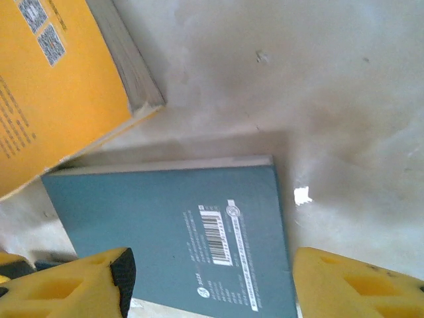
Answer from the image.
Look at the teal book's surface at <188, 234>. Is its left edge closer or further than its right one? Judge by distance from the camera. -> further
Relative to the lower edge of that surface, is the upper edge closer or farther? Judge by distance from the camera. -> closer
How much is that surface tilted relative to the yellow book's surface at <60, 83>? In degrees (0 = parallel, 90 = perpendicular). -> 4 degrees
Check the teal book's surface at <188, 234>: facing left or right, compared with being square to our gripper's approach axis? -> left
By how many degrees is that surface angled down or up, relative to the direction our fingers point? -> 0 degrees
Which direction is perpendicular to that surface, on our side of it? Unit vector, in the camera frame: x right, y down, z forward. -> [-0.40, 0.40, -0.83]
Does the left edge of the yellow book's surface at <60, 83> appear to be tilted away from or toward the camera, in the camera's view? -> away
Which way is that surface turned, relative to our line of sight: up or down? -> down
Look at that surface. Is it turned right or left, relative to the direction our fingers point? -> left
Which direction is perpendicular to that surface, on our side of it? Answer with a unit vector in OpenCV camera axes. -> [-0.43, 0.34, -0.84]
